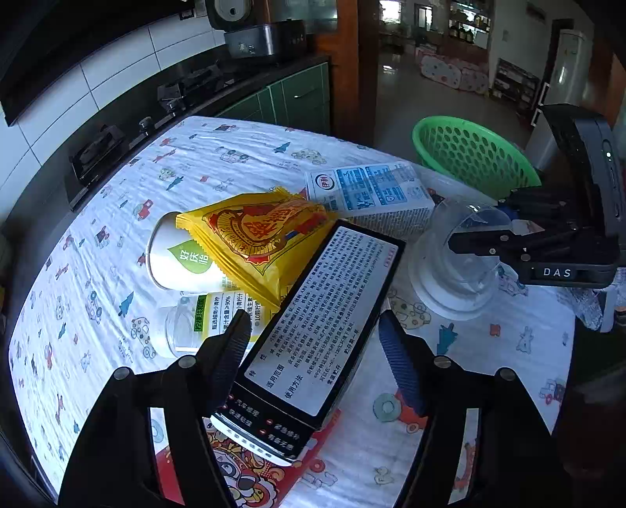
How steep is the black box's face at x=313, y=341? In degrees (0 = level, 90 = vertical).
3°
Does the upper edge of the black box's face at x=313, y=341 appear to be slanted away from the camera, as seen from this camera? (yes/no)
yes
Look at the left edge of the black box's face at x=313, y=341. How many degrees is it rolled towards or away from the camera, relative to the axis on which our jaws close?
3° away
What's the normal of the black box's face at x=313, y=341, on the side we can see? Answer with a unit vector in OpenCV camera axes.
x=-0.05, y=-0.58, z=-0.81
